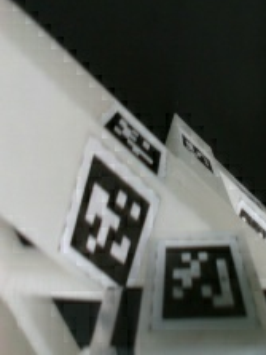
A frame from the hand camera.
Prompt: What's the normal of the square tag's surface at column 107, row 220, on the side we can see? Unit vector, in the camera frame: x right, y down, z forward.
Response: [-0.17, 0.27, -0.95]

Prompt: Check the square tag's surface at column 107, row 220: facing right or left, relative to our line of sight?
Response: Left.

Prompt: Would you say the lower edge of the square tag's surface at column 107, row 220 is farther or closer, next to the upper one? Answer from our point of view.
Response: Farther.

